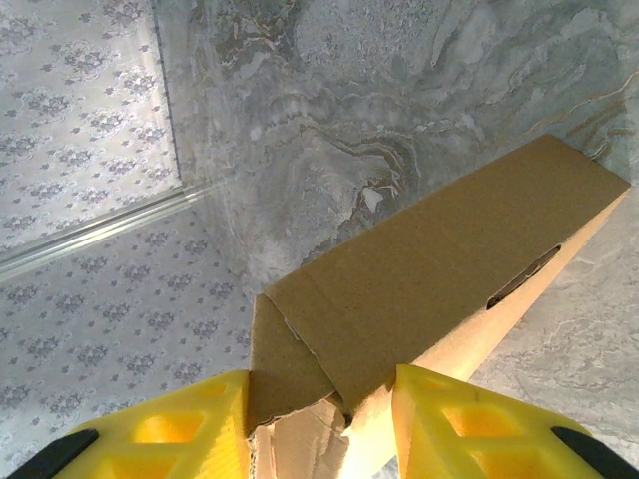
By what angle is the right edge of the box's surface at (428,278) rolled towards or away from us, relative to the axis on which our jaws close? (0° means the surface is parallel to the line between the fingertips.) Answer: Away from us by 6°
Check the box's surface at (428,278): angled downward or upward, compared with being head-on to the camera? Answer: Upward
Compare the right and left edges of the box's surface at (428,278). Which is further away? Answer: The right edge
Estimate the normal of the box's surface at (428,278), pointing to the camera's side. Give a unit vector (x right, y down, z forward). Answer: (0.09, -0.64, -0.77)
